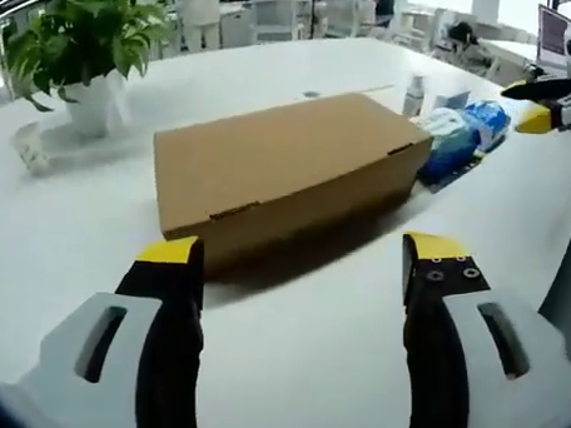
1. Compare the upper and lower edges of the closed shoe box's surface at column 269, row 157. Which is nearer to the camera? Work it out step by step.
Normal (right, down, forward): (-0.02, -0.65, -0.76)
Result: lower
